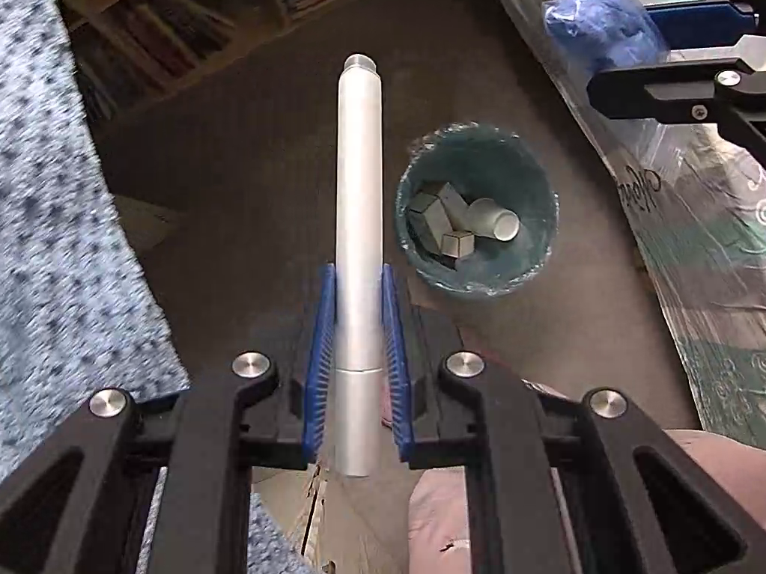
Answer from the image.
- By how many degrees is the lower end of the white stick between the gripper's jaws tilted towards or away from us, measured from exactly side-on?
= 7° towards us
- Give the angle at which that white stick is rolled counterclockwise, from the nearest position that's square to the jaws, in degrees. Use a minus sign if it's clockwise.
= -1
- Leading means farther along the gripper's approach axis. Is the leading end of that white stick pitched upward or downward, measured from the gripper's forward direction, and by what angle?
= 57° upward
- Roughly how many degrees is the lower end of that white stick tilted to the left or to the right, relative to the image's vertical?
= 1° to the left
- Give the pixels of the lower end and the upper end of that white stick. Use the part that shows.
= x=354, y=475 and x=363, y=54
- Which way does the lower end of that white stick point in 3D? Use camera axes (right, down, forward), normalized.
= x=-0.01, y=1.00, z=-0.05
